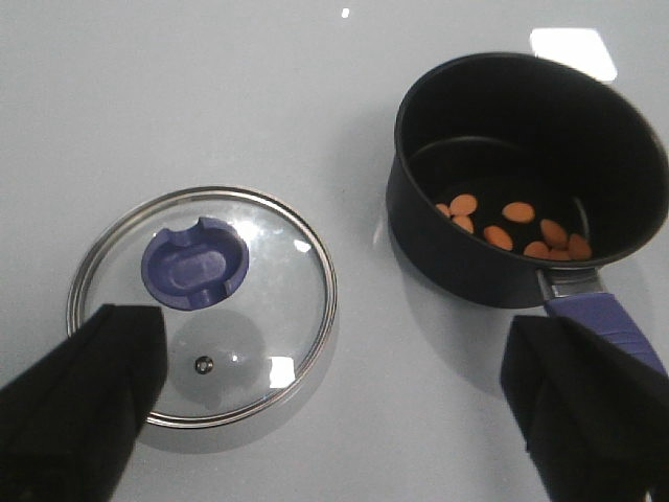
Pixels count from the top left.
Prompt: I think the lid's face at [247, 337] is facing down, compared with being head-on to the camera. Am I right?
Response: no

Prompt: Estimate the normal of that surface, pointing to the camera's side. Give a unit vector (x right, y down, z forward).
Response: (0.05, -0.46, -0.89)

